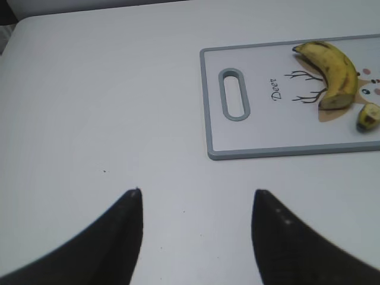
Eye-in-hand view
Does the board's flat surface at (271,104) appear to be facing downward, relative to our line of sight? no
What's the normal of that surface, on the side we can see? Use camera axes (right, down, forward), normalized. (-0.09, -0.56, -0.82)
